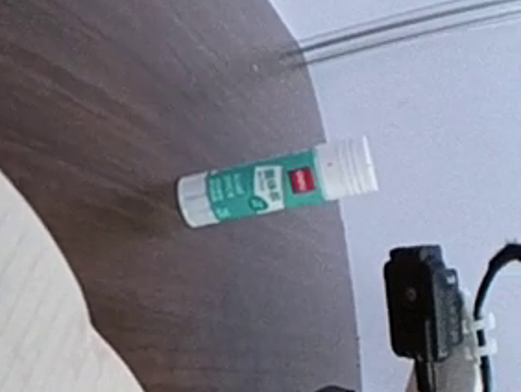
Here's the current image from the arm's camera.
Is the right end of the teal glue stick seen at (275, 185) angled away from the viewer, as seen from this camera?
No
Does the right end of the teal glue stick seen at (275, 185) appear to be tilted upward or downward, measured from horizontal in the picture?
Upward
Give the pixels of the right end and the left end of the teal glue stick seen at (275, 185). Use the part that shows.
(373, 167) and (178, 204)
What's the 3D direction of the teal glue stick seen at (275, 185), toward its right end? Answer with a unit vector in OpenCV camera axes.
(0.95, -0.20, -0.23)
